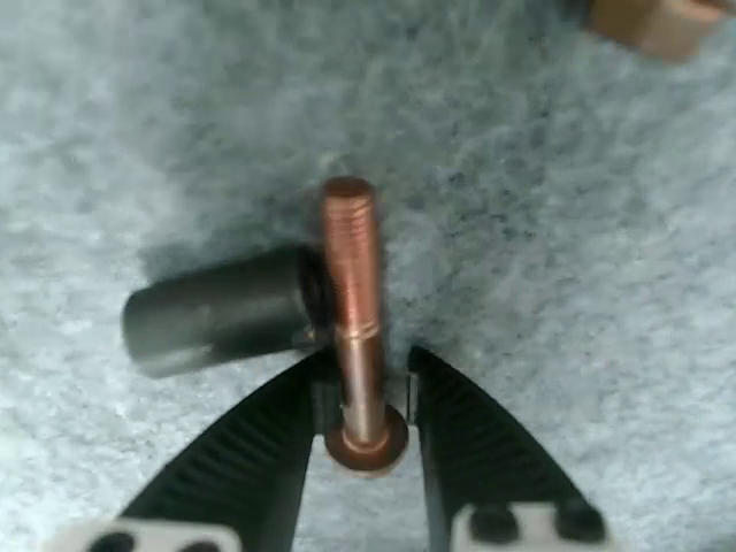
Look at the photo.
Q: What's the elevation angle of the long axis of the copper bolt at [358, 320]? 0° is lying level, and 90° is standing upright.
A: 8 degrees
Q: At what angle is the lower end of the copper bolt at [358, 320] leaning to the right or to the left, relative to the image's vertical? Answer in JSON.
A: {"direction": "right", "degrees": 6}
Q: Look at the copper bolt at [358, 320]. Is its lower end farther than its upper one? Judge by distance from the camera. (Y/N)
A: Y
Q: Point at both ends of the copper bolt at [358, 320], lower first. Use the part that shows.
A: [373, 472] and [344, 177]
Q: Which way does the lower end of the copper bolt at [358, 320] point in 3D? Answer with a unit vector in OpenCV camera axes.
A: [0.07, 0.83, 0.55]
